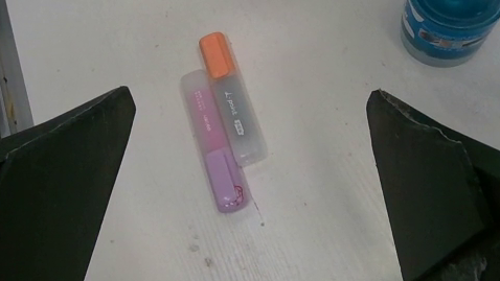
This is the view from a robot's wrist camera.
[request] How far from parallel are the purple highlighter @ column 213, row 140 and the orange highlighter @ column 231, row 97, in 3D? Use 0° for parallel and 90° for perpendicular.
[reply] 8 deg.
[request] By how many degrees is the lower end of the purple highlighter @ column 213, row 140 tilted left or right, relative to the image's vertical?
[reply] Right by 18 deg.
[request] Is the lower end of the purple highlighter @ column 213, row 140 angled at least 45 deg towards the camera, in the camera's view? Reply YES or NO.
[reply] NO
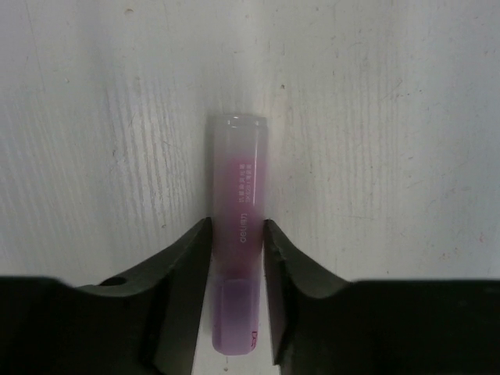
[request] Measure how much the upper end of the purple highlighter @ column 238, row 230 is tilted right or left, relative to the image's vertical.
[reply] Right by 2 deg.
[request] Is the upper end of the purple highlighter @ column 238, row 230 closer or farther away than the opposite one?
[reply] Closer.
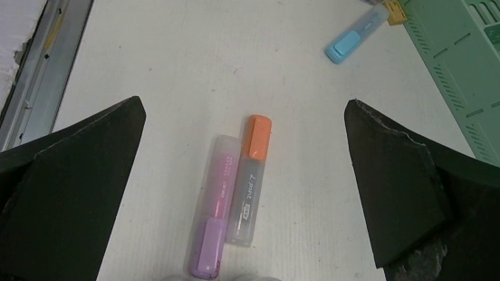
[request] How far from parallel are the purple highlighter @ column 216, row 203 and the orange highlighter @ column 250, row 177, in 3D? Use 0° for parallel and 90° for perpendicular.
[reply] 7 deg.
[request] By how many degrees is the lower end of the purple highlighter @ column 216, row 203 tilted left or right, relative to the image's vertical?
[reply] Left by 10 deg.
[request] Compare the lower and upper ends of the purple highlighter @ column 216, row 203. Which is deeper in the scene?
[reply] Upper.
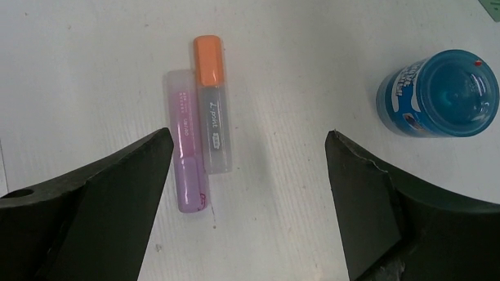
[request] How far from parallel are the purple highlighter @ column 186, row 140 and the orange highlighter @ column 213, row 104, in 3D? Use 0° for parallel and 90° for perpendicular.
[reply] 6 deg.
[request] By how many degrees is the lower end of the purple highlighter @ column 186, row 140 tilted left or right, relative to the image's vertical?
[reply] Right by 6 deg.
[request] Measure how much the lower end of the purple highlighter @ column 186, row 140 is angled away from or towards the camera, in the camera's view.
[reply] Towards by 5 deg.
